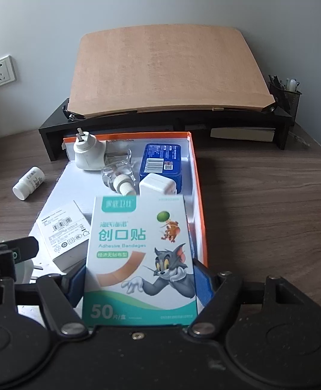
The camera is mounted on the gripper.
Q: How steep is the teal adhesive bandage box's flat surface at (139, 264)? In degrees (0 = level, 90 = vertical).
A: 11 degrees
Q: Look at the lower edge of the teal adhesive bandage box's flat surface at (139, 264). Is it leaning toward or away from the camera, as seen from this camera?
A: toward the camera
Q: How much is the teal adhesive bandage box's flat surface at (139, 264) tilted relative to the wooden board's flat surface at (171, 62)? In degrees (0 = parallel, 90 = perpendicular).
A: 26 degrees
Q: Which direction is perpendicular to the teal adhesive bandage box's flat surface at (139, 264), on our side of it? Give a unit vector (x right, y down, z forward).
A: [0.06, -0.62, -0.78]
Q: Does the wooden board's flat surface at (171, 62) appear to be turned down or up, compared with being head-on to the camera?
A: up
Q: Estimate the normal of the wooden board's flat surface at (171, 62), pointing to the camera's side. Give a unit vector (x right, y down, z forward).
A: [-0.01, -0.22, -0.97]
